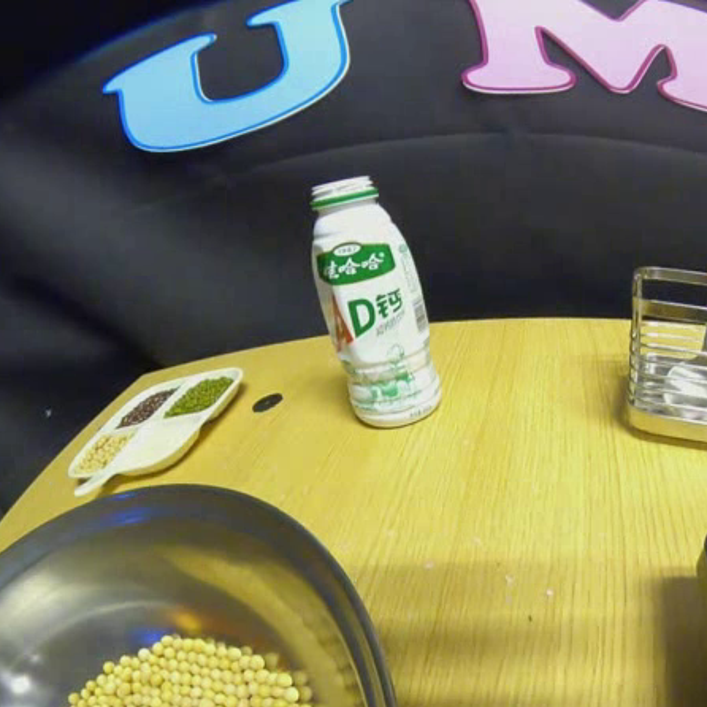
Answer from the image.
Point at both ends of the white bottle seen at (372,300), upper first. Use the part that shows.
(343,180) and (403,424)
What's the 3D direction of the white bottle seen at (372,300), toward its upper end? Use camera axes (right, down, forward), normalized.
(-0.24, -0.94, -0.26)
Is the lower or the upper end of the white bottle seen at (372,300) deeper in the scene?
Lower.
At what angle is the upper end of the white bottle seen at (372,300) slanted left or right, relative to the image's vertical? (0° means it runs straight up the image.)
Left by 14 degrees.
